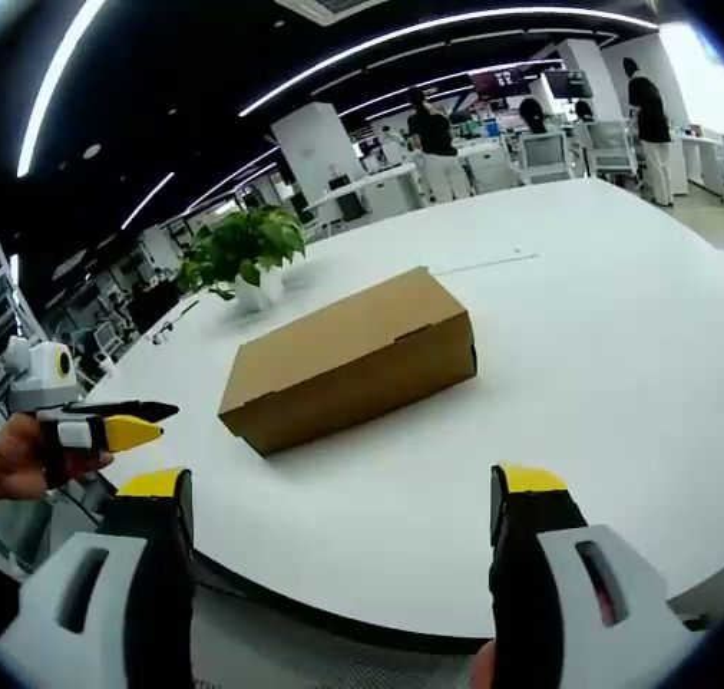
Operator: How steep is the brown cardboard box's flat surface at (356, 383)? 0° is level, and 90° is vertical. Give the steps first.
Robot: Normal (right, down, forward): x=0.16, y=0.53, z=-0.83
Up: x=-0.37, y=-0.76, z=-0.53
Result: 89°.
